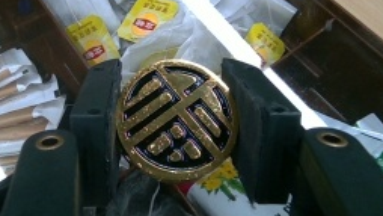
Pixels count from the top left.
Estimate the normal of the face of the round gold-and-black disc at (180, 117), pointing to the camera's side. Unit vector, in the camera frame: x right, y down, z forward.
(0.11, -0.21, -0.97)
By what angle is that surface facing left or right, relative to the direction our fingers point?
left by 2°
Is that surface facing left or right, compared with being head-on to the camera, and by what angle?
right by 5°
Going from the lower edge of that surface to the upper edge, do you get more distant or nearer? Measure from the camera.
more distant
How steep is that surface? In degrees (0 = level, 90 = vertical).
11°
